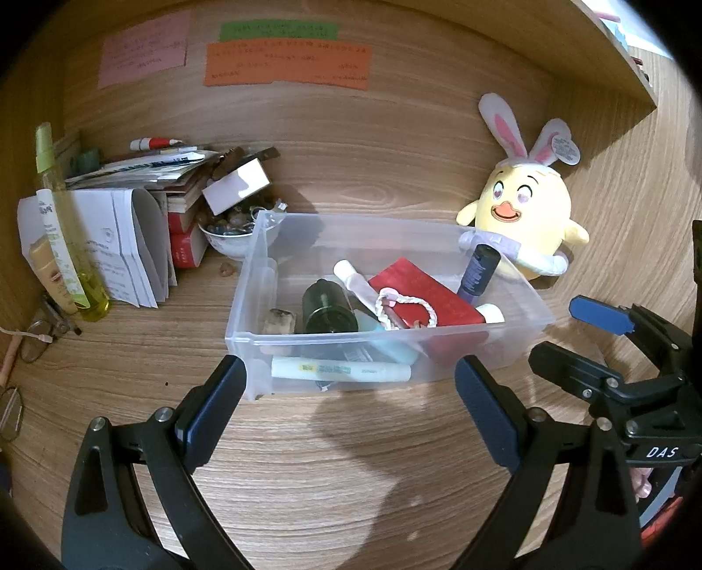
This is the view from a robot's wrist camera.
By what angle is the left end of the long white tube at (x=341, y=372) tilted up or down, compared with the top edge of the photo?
3° up

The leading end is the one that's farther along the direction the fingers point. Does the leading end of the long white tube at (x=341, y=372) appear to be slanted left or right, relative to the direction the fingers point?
right

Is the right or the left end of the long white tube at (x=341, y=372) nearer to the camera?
left

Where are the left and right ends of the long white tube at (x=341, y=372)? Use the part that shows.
(x=271, y=366) and (x=411, y=373)

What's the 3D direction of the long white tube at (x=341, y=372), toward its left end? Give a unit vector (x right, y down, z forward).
(-0.91, -0.17, -0.37)

